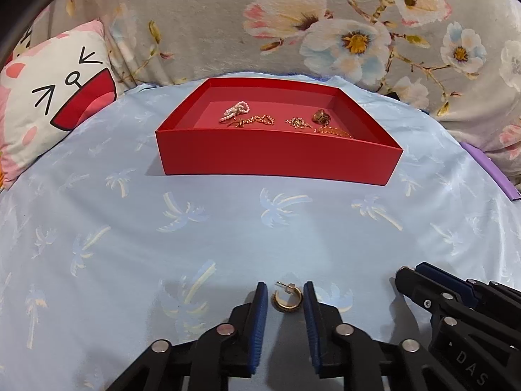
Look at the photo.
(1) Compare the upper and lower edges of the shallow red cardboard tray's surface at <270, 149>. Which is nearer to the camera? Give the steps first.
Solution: Normal (right, down, forward): [0.01, 0.68, -0.74]
Result: The upper edge
